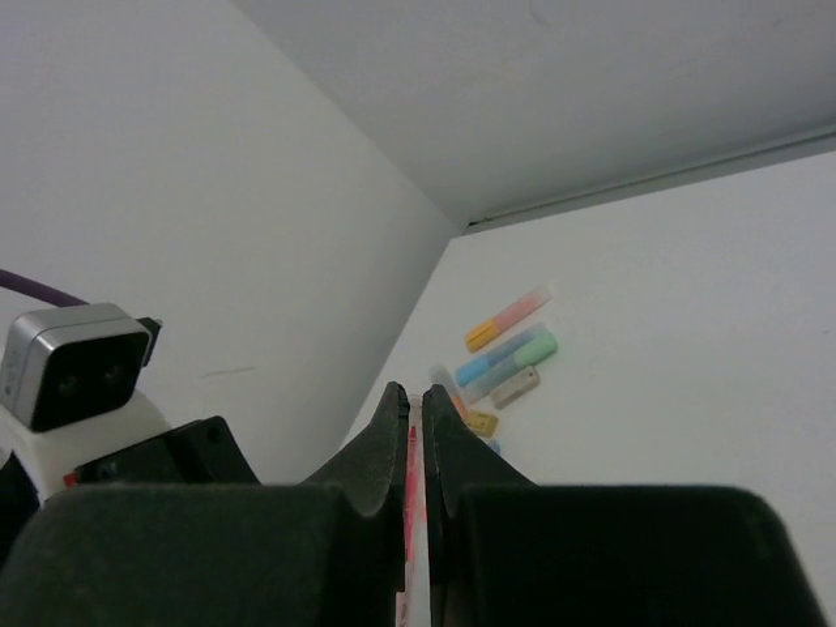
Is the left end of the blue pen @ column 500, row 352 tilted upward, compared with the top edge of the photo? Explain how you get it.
Ends: left column 456, row 381; right column 544, row 324
Result: no
